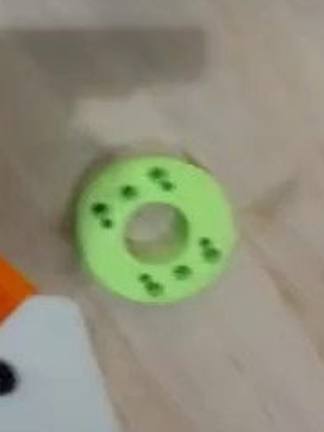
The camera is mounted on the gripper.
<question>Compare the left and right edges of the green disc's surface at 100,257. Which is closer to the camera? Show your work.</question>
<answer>Normal (right, down, forward): [0.29, 0.21, -0.93]
Result: Left.</answer>
